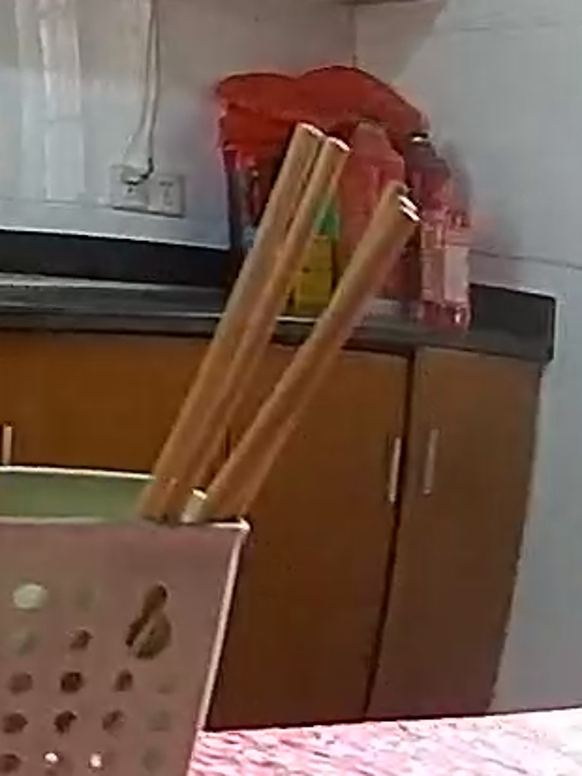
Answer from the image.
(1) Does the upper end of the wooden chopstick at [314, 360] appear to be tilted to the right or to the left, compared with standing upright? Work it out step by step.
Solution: Ends: upper [408, 196]; lower [212, 521]
Axis, lower to upper (right, down, forward): (0.55, -0.82, -0.15)
Up: (0.12, -0.99, -0.09)
Result: right
